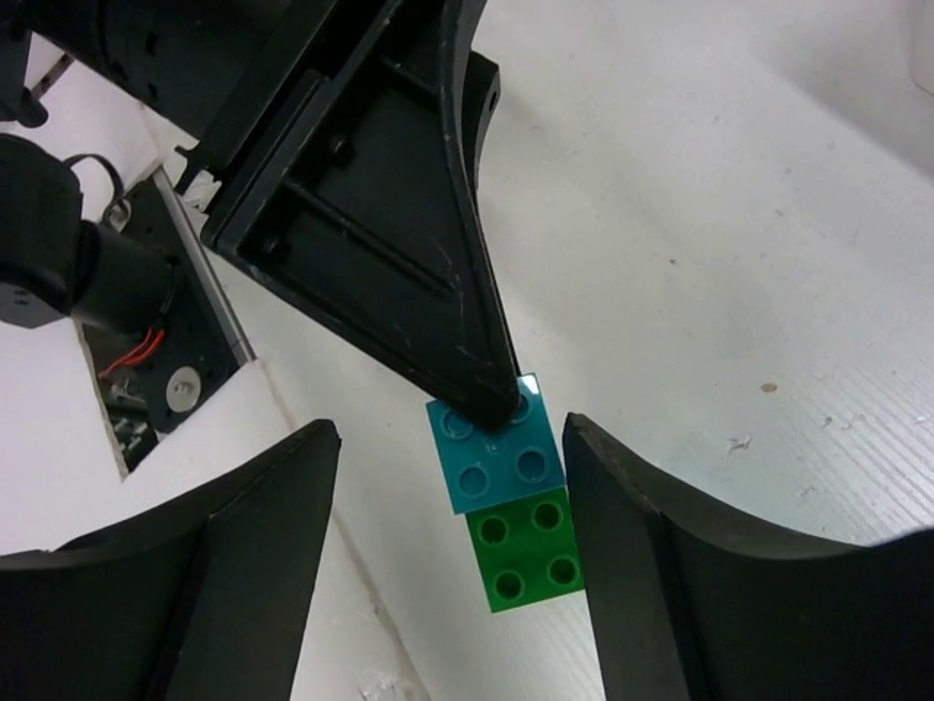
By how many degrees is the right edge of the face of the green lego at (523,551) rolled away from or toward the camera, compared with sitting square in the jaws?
toward the camera by 8°
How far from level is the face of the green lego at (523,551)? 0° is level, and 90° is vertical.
18°
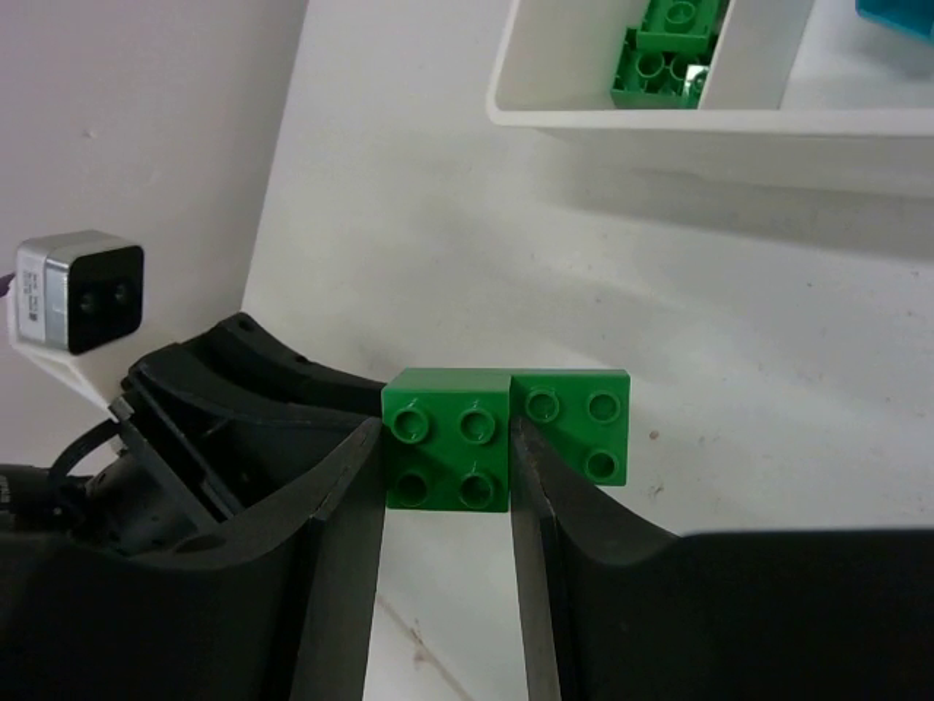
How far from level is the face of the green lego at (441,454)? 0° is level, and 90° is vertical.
45°
